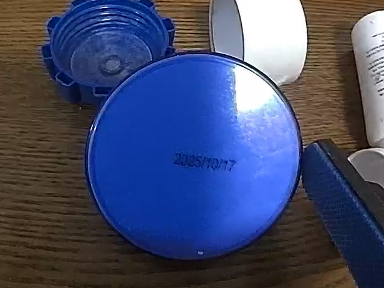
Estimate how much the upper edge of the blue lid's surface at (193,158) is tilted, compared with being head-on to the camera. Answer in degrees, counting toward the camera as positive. 8
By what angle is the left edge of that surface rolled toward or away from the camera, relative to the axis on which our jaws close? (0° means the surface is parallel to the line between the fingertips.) 3 deg away
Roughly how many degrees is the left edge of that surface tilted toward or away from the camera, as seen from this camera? 6 deg toward
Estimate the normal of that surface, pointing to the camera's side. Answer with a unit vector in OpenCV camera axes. (0.09, 0.11, -0.99)
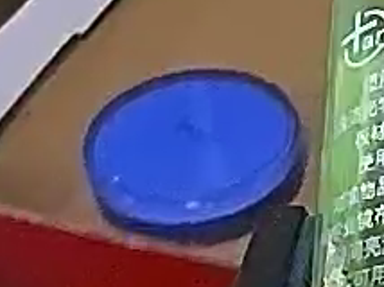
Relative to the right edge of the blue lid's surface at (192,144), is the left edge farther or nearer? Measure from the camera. farther
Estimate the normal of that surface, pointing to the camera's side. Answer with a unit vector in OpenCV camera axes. (-0.17, -0.75, -0.63)
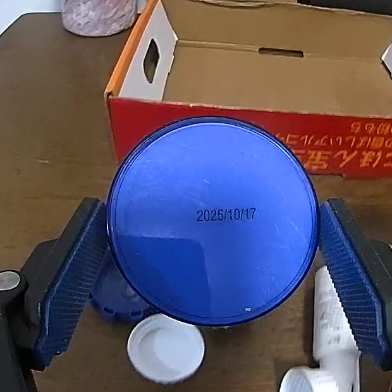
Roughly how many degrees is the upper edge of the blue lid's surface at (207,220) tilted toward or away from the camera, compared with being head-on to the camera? 7 deg away
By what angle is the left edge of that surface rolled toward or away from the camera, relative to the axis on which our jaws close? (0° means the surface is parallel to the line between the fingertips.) 4 deg toward
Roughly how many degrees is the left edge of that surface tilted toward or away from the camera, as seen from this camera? 5 deg toward
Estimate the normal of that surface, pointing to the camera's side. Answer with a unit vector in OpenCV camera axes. (0.05, -0.18, -0.98)
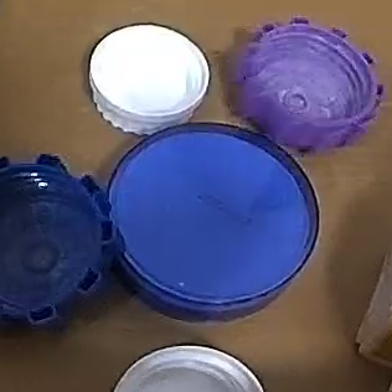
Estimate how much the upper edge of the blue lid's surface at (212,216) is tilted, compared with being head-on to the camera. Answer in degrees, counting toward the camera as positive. -27
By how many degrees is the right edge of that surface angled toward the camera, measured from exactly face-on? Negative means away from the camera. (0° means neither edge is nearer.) -13
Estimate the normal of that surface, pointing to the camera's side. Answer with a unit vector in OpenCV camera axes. (0.19, -0.46, -0.87)
